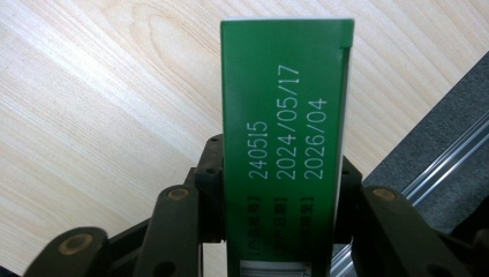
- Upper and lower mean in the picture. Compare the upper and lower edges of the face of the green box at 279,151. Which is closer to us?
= Upper
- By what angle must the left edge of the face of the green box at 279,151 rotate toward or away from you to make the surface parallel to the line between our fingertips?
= Turn it toward me by 3 degrees
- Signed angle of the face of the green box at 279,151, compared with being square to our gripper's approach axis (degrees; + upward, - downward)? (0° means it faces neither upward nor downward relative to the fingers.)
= 1
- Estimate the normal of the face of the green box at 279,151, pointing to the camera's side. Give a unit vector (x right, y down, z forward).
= (-0.05, 0.29, -0.96)
